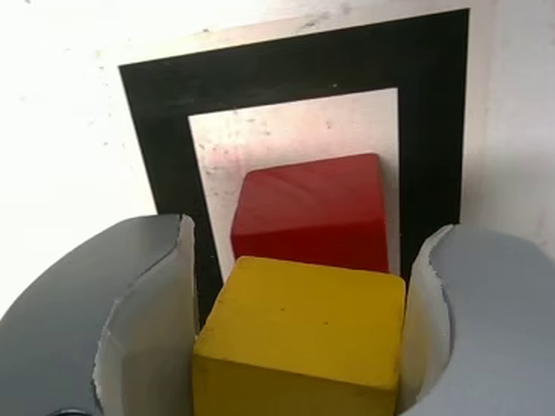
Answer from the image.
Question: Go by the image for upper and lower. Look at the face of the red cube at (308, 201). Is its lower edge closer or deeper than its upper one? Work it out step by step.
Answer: Normal (right, down, forward): (-0.16, -0.86, -0.49)
Result: Closer.

